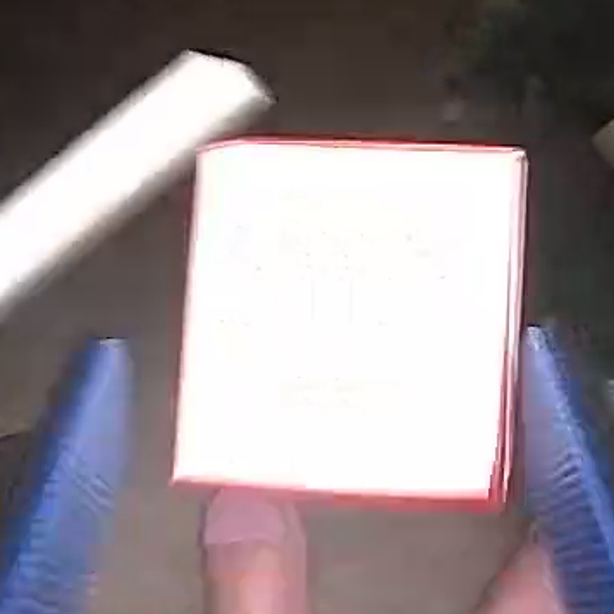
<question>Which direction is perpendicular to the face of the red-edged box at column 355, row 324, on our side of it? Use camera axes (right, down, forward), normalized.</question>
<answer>[-0.15, -0.01, -0.99]</answer>
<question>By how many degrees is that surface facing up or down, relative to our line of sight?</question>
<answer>1° down</answer>
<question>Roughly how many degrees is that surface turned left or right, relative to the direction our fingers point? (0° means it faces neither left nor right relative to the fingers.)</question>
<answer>9° left</answer>
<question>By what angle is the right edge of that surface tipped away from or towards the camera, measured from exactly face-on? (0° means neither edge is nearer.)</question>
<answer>6° towards the camera</answer>
